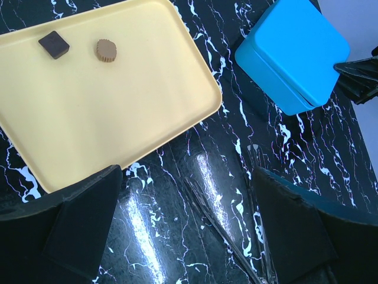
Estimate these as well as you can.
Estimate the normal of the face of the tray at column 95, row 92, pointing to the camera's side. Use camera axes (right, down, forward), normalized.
x=0.41, y=-0.13, z=-0.90

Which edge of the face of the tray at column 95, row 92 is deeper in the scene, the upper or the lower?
The upper edge.

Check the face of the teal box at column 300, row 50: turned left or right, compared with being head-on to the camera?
Right.

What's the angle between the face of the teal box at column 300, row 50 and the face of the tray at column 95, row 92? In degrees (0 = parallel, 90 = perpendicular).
1°.

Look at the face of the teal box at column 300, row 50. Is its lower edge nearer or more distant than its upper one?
Nearer.

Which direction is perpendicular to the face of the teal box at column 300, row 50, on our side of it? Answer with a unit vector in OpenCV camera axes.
x=0.39, y=-0.14, z=-0.91

